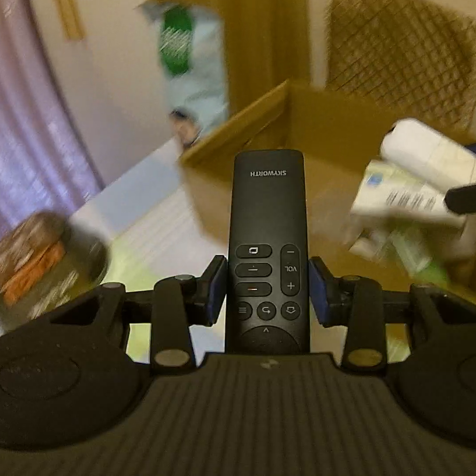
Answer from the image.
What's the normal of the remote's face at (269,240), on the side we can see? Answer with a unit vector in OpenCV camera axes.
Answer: [-0.13, -0.38, -0.92]
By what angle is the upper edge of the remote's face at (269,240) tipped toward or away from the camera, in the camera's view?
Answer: away from the camera by 22°
